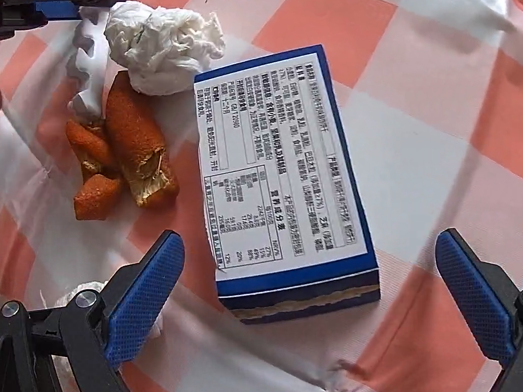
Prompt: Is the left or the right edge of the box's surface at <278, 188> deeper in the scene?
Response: left

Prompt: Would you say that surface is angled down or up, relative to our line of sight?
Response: up

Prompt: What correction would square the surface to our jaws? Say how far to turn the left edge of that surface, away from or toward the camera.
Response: turn it toward the camera by 3°

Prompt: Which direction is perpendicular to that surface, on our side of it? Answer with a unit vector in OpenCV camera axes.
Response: [-0.21, -0.17, -0.96]

